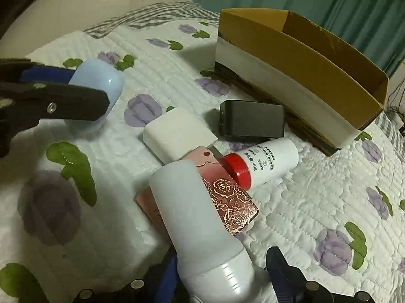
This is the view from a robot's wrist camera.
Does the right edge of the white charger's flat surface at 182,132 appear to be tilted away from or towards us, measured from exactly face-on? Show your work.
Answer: Normal (right, down, forward): x=0.25, y=-0.52, z=-0.82
Result: away
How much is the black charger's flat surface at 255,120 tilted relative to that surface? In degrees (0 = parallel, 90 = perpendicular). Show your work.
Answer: Normal (right, down, forward): x=0.04, y=0.10, z=-0.99
Other normal: x=0.25, y=-0.52, z=-0.82
Result: 39°
